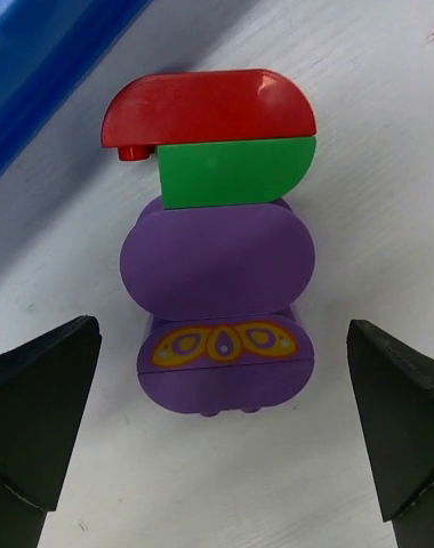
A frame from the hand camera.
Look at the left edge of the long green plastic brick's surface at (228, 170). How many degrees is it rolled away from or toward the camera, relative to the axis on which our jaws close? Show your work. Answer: Normal (right, down, forward): [0.03, 0.36, -0.93]
Line between the fingertips: [1.00, 0.00, -0.05]
Result: toward by 5°
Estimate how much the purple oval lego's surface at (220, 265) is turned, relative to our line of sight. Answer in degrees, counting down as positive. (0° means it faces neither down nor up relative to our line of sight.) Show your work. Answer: Normal (right, down, forward): [0.03, 0.35, -0.94]
Result: 19
